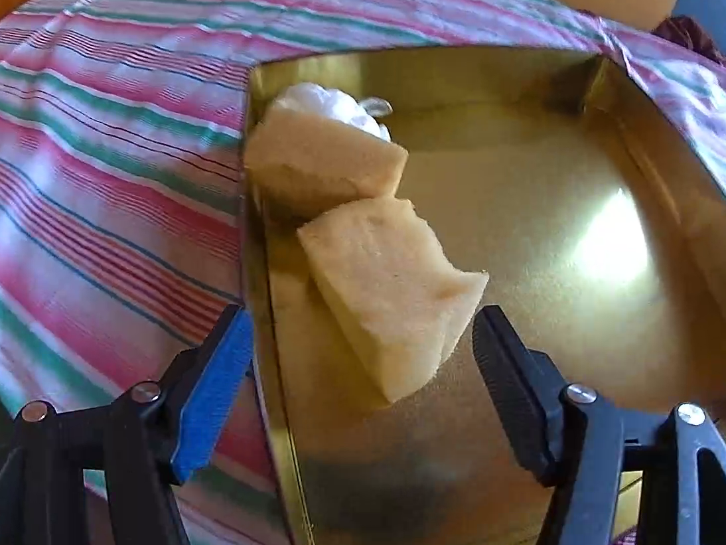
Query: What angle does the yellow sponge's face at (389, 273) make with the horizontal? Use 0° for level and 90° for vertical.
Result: 2°.
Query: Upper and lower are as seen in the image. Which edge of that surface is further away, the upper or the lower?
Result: The upper edge.
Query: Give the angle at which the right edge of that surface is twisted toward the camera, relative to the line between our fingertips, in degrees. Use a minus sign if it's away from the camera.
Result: -3
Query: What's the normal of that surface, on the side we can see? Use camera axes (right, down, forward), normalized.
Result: (0.06, -0.47, -0.88)
